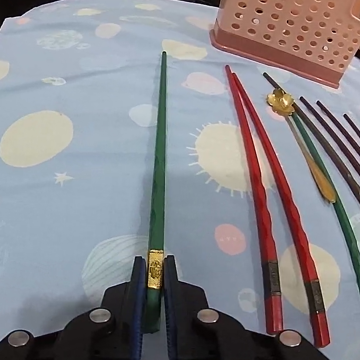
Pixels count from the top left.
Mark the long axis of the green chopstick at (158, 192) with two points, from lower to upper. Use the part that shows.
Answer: (152, 333) and (164, 51)
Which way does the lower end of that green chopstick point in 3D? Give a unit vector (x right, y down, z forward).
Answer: x=0.01, y=0.80, z=-0.60
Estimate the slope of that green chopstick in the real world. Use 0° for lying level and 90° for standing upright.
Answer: 1°.
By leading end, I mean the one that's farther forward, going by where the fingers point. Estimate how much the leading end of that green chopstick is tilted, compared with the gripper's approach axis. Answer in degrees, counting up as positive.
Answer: 41
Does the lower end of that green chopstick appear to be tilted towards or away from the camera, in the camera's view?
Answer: Towards the camera.
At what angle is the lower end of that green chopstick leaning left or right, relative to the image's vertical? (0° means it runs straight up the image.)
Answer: Left by 2°.
